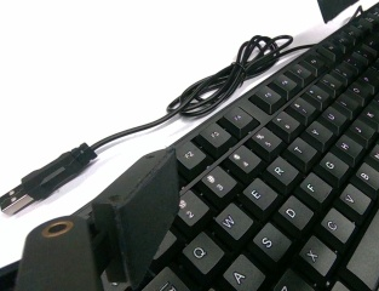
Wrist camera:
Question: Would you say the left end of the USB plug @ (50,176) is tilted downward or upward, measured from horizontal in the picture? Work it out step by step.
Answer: Ends: left (1,210); right (90,148)
Result: Down

